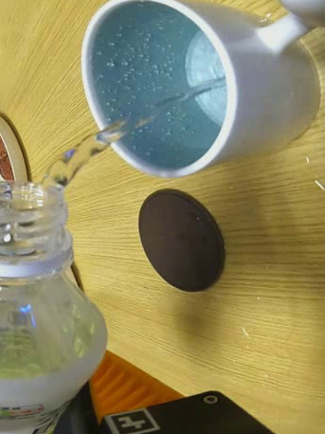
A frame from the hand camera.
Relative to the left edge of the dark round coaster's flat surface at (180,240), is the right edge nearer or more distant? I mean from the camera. nearer
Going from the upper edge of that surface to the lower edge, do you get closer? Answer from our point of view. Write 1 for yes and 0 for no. 0
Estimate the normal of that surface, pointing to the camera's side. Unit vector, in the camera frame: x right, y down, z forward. [-0.68, 0.27, -0.68]
